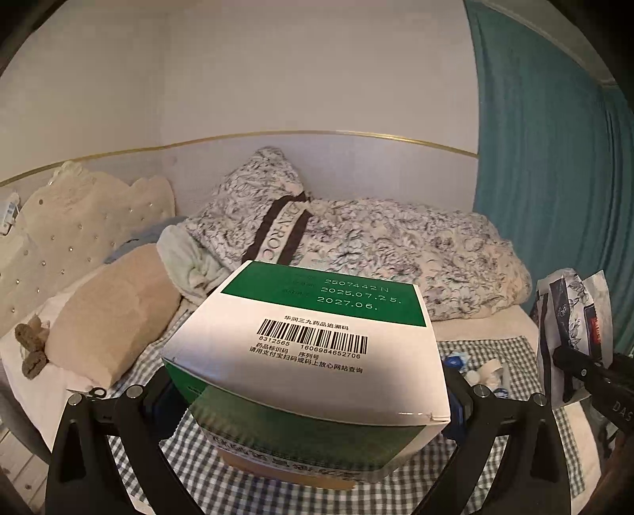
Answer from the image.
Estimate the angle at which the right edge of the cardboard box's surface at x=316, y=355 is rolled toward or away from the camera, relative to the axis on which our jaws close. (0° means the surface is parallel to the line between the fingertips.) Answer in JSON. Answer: {"direction": "away", "degrees": 2}
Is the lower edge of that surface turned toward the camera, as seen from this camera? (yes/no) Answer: yes
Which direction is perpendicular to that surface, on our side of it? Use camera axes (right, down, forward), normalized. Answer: (0.06, -0.88, -0.48)
